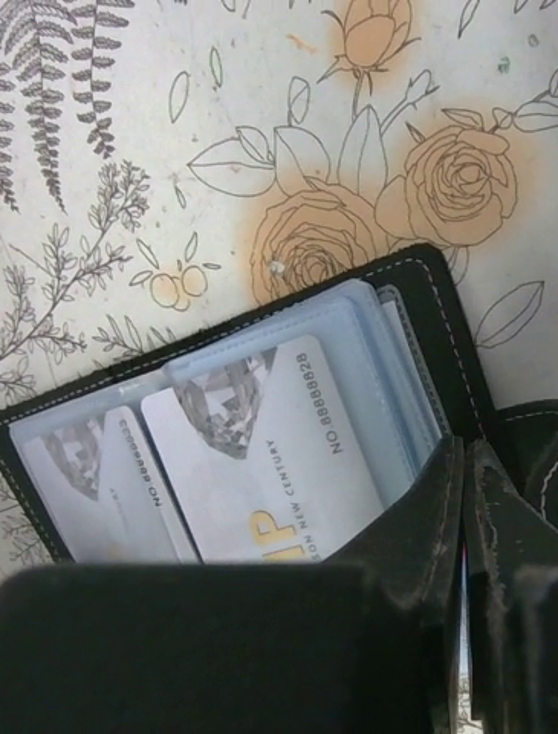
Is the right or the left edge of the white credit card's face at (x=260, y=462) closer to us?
Right

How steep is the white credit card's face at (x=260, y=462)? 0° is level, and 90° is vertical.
4°

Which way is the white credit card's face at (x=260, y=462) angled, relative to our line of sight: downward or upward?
Down

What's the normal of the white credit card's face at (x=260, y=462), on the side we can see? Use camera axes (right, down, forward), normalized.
(-0.50, 0.19, -0.84)

